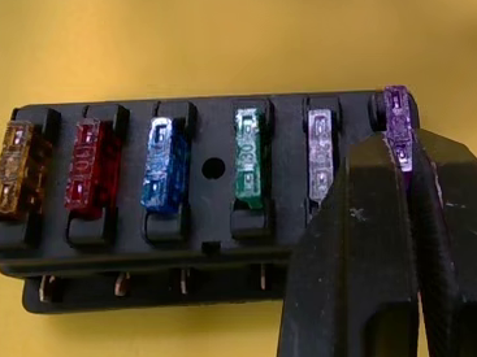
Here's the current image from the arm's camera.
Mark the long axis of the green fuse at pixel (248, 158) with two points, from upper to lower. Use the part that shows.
(248, 108) and (249, 209)
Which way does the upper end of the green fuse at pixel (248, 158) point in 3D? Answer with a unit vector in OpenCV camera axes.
(-0.01, -0.93, 0.38)
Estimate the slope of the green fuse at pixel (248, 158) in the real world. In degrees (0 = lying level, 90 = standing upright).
8 degrees
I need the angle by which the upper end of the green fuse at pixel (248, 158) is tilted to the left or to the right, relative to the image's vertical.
0 degrees
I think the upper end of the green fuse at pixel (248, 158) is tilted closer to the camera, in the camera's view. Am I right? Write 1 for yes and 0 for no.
0
